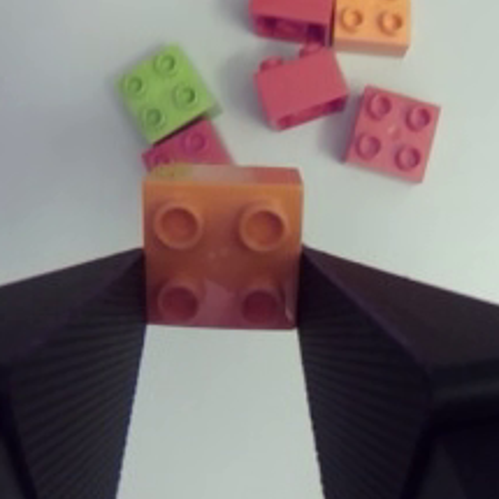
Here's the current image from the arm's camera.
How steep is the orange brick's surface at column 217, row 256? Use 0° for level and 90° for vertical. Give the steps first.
Normal (right, down, forward): x=0.03, y=0.31, z=-0.95
Up: x=-0.13, y=0.07, z=-0.99
Result: 17 degrees
